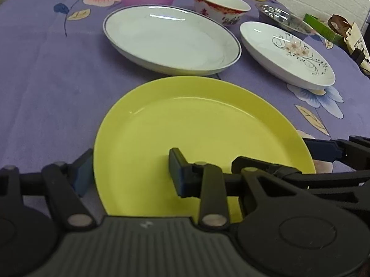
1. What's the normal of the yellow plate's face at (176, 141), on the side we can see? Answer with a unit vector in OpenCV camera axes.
(0.25, -0.59, -0.77)
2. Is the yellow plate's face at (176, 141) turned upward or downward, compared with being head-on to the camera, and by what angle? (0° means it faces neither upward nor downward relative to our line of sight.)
up by 36°
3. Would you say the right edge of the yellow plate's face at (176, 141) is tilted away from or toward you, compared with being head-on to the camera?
away
